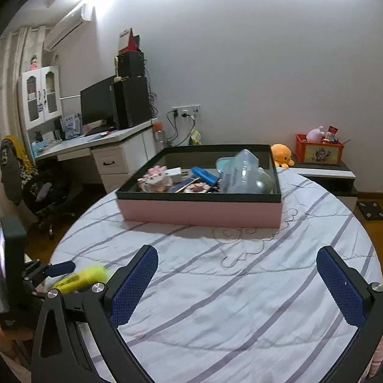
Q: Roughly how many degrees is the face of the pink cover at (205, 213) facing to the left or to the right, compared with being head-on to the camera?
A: 16° left.
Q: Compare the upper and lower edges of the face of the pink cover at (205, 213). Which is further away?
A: Lower.
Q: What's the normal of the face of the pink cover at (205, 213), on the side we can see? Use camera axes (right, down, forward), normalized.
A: (-0.29, 0.49, -0.82)
